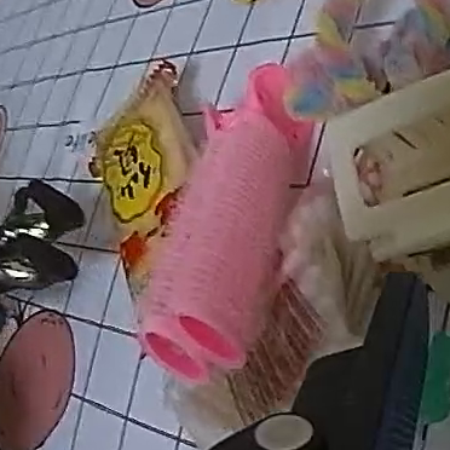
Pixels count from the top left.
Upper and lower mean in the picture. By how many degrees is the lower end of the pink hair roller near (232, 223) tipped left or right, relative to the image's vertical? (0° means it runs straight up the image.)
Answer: Left by 16 degrees
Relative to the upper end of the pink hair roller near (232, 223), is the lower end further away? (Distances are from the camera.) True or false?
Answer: False
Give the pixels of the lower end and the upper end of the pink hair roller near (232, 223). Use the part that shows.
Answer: (190, 382) and (281, 66)
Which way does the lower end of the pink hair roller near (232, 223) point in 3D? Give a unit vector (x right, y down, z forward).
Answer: [-0.21, 0.67, -0.71]
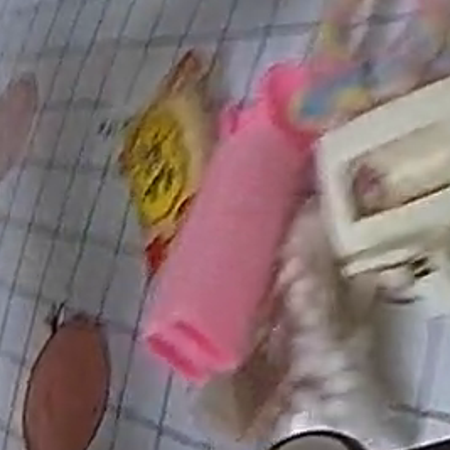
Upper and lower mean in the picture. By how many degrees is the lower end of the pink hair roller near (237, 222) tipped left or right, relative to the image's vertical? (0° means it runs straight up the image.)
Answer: Left by 19 degrees
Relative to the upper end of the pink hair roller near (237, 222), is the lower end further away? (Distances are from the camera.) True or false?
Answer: False
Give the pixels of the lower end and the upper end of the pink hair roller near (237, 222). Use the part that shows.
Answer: (188, 381) and (294, 65)
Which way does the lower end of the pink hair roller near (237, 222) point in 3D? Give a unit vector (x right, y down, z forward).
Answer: [-0.28, 0.70, -0.66]
